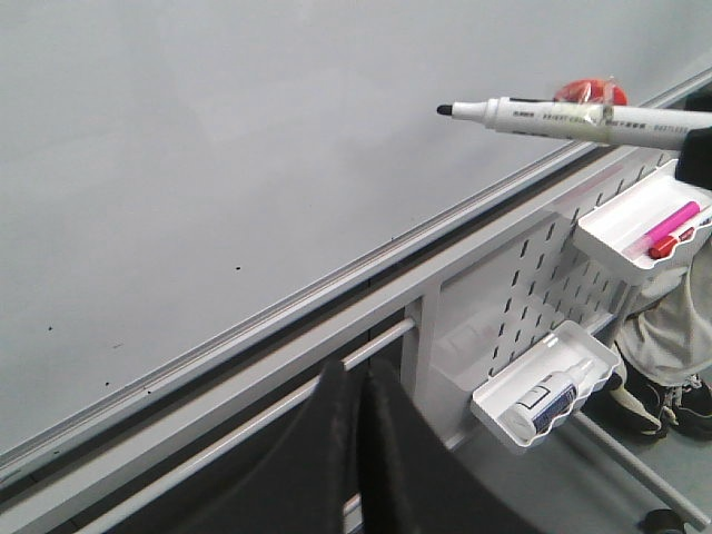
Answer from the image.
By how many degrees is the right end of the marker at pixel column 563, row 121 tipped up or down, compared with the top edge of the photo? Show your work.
Ends: right column 708, row 136; left column 437, row 107
Result: 6 degrees down

